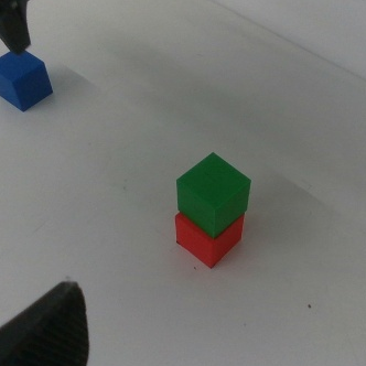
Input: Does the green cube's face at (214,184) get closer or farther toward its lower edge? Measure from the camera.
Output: Closer.
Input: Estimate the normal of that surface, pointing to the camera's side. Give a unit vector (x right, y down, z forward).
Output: (0.01, -0.60, -0.80)
